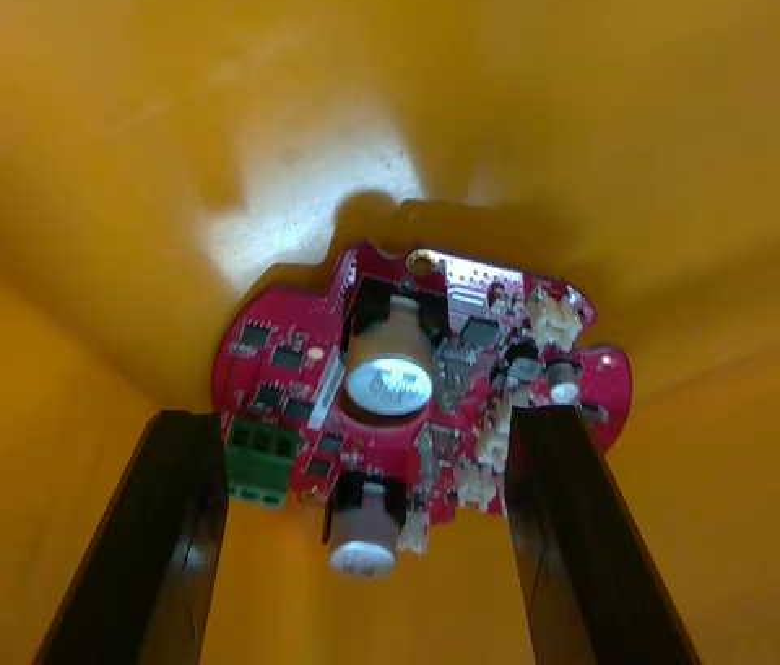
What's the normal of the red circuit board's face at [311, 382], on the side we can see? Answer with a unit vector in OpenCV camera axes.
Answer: x=-0.05, y=0.74, z=-0.67
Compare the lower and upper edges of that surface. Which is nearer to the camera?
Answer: upper
